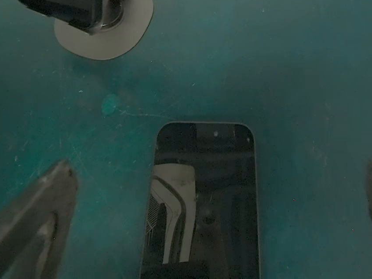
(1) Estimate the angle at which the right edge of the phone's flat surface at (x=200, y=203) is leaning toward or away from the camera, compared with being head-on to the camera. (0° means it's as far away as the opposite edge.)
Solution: 0 deg
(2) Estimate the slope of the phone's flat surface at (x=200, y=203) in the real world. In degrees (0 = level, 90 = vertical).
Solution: 1 deg
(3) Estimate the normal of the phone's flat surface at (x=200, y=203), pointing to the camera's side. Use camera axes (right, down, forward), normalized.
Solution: (-0.04, -0.24, -0.97)
